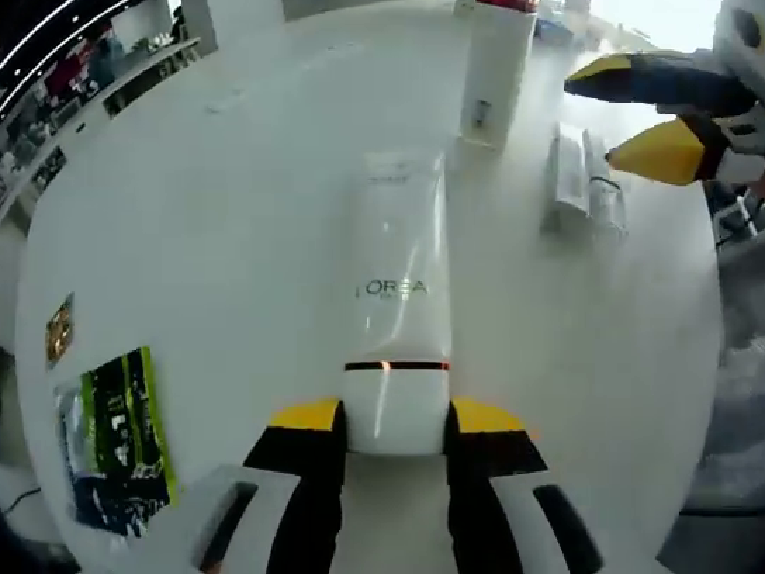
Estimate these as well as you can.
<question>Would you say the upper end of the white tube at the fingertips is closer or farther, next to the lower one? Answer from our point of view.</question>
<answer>farther</answer>
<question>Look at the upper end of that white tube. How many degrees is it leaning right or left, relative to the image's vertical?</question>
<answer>0 degrees</answer>
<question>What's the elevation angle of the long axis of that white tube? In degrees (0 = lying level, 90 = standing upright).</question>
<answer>1 degree</answer>
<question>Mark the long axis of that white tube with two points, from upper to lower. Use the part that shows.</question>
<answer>column 400, row 152 and column 398, row 455</answer>
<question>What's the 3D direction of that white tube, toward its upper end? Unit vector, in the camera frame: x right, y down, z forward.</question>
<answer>[0.04, -0.87, 0.50]</answer>
